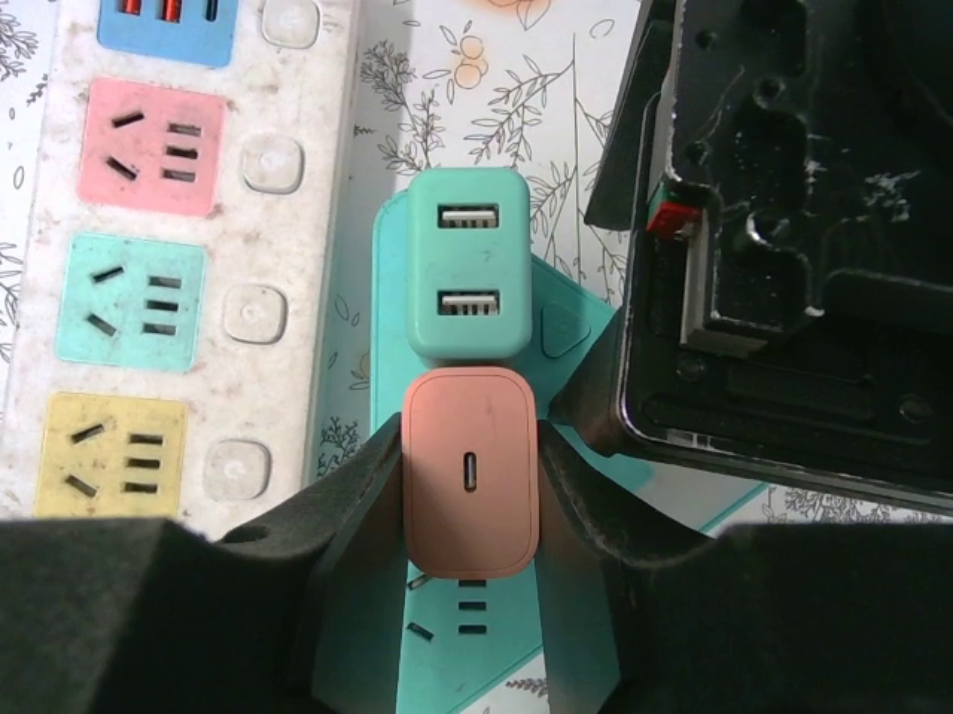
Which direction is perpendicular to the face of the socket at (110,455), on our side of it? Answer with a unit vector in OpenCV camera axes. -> [0.17, -0.03, -0.98]
